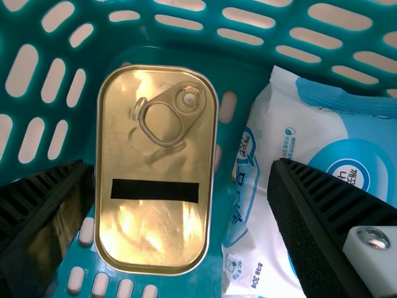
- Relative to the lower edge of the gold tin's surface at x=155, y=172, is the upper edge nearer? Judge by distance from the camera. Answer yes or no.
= yes
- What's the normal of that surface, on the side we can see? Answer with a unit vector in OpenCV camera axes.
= (0.01, 0.09, -1.00)
